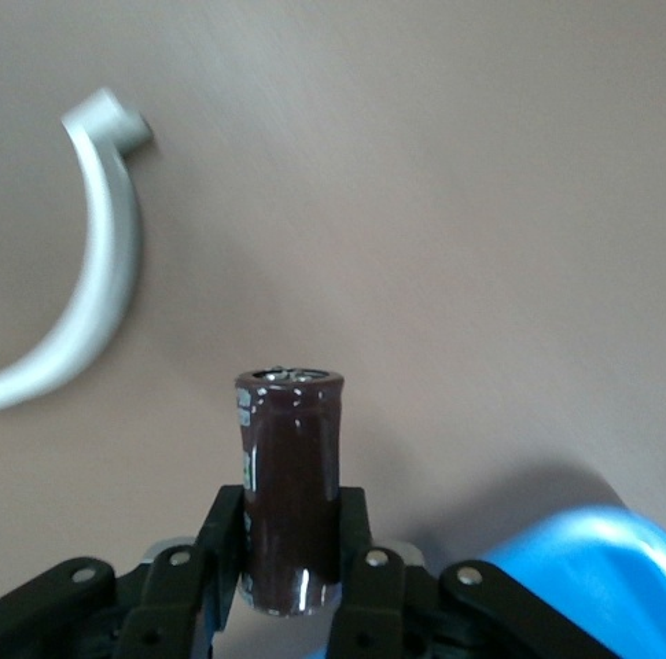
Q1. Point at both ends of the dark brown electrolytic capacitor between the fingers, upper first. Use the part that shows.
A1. x=289, y=368 and x=297, y=615

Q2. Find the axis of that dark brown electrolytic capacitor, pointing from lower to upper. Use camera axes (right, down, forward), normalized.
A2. x=-0.03, y=-1.00, z=-0.03

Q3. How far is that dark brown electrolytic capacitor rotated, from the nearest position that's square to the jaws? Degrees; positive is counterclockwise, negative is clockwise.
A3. 0

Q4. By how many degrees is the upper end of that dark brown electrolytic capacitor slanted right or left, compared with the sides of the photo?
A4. Left by 2 deg.

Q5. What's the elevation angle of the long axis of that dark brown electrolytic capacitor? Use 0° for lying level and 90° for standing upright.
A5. 2 deg.

